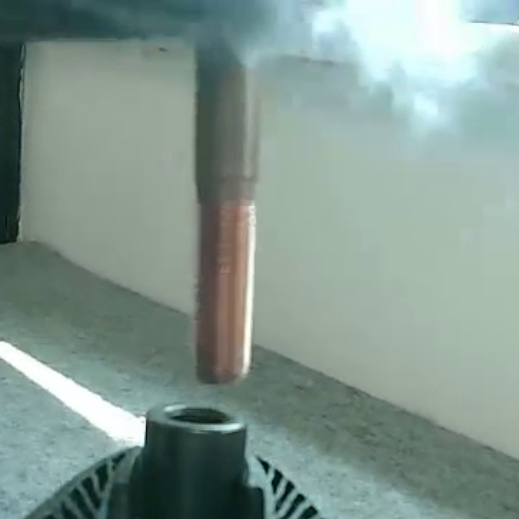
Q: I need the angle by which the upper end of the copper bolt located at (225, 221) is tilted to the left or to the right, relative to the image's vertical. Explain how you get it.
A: Ends: upper (226, 43); lower (224, 382)
Result: 0°.
